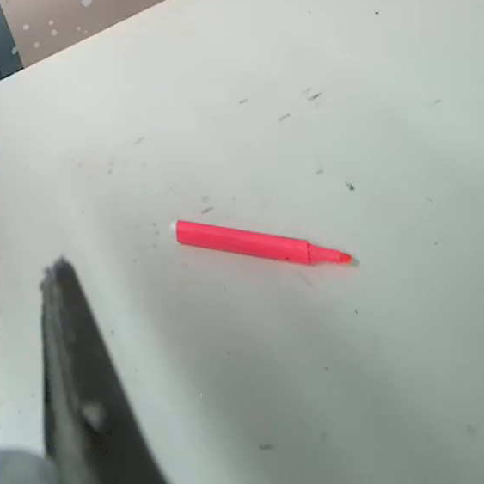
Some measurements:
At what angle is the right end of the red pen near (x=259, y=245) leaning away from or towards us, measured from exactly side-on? towards us by 6°
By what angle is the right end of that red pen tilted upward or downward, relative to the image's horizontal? downward by 9°
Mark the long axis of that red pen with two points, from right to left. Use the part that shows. (x=352, y=260) and (x=175, y=231)
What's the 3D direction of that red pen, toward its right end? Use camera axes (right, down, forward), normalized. x=0.99, y=0.07, z=-0.12
